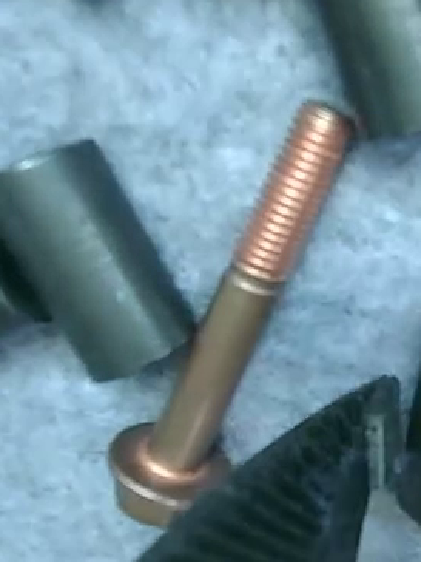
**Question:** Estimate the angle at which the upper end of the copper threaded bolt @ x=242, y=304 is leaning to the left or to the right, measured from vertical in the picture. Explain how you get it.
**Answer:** Ends: upper x=329, y=107; lower x=145, y=522
Result: 24 degrees right

